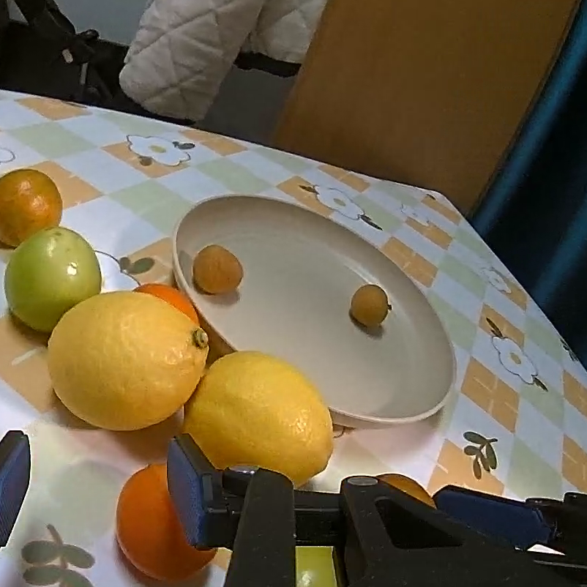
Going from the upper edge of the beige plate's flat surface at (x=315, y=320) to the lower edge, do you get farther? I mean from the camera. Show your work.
Normal (right, down, forward): (0.44, -0.71, -0.56)
Result: nope
